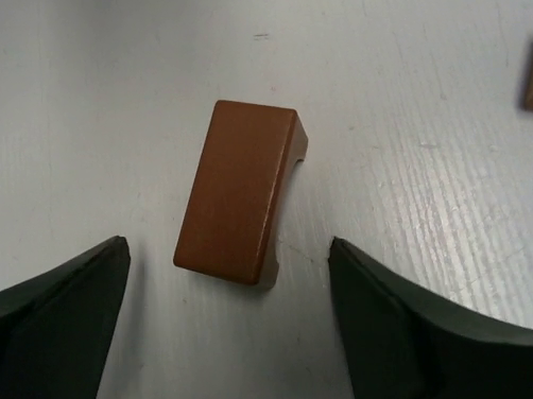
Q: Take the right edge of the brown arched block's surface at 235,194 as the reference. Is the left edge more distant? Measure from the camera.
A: yes
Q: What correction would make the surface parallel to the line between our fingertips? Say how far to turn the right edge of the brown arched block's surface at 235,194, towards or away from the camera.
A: turn it away from the camera by 16°
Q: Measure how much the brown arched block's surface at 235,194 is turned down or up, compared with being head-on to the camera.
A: up by 12°
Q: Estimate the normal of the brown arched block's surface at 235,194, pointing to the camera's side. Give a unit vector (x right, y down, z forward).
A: (-0.23, -0.19, -0.95)
